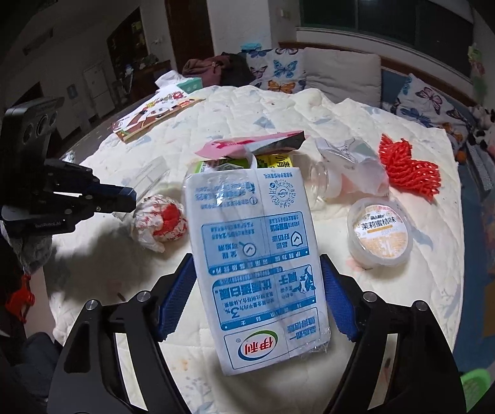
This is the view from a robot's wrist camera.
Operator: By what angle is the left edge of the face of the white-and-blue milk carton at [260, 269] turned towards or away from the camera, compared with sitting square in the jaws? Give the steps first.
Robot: Normal (right, down, forward): [0.25, -0.25, -0.94]
Line between the fingertips: [1.00, 0.00, -0.04]
Result: Towards by 17 deg
